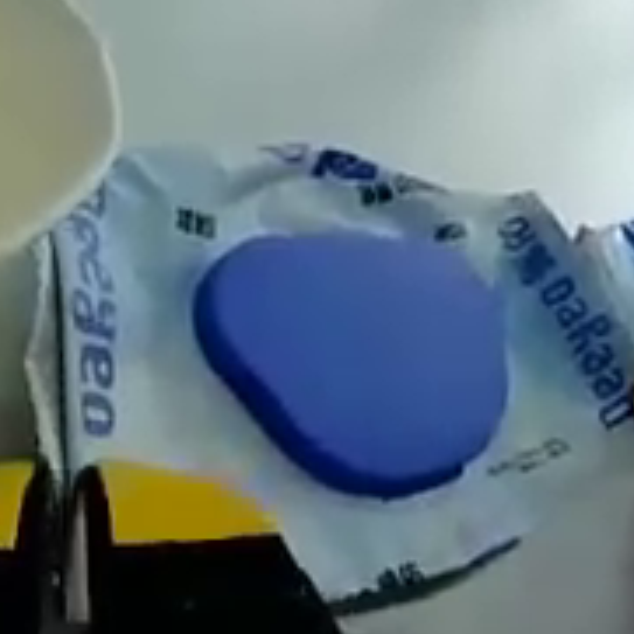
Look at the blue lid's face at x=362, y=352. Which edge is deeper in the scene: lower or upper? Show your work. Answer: Normal (right, down, forward): (0.59, -0.45, -0.67)
Result: upper
